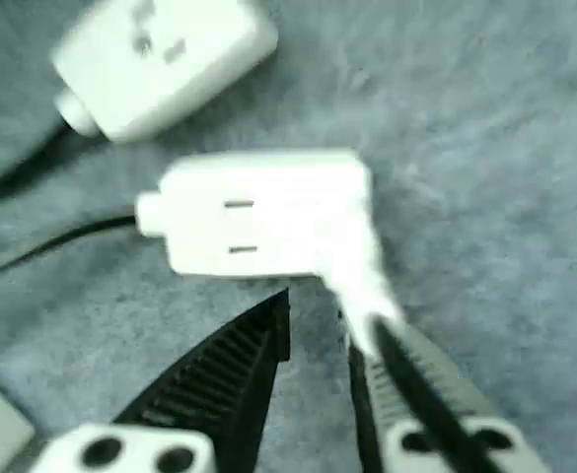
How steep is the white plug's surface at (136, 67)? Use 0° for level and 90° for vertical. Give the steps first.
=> Normal (right, down, forward): (-0.12, 0.37, -0.92)
Up: (-0.08, 0.38, -0.92)
Result: 2 deg
